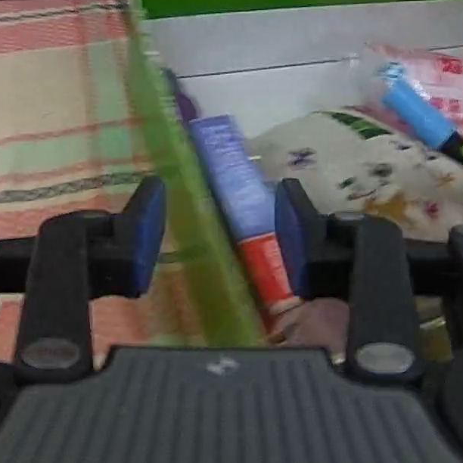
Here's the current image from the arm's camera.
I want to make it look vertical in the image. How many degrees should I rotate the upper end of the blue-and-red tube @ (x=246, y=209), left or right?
turn it 20° right
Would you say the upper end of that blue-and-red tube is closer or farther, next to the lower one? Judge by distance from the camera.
farther
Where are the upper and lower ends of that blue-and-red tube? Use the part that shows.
(x=211, y=112) and (x=282, y=306)
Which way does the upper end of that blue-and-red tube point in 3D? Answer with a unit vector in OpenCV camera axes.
[-0.28, -0.82, 0.50]
